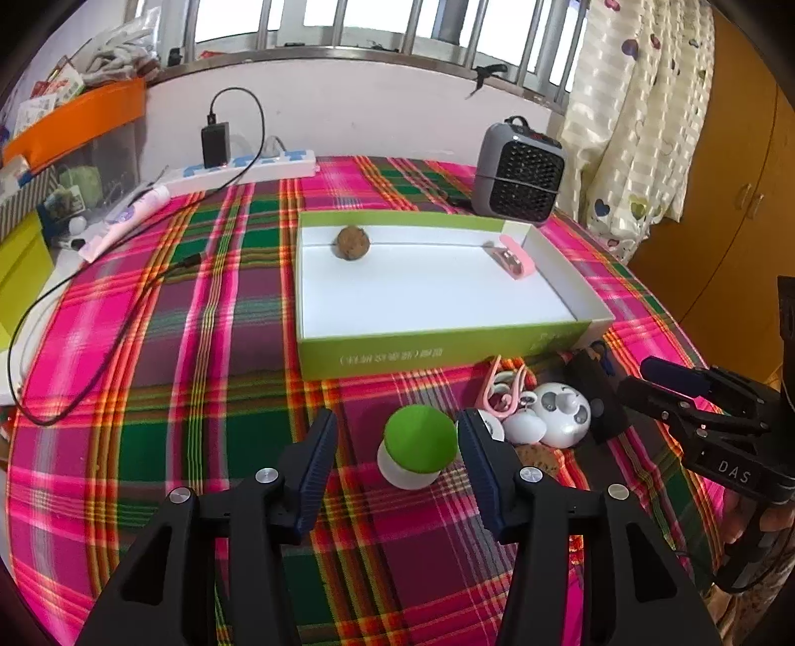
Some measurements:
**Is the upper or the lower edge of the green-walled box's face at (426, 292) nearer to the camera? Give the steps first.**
Normal (right, down, forward): [0.15, -0.69, -0.71]
Result: the lower edge

